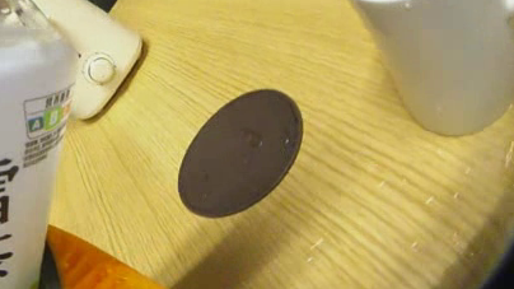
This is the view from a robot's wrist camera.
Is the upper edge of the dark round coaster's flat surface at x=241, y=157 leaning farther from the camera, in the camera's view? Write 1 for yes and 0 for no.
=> 1
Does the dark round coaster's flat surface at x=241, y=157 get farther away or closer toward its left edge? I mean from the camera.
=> Farther away.
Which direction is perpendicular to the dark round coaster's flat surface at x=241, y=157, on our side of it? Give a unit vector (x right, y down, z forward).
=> (-0.55, -0.48, -0.68)
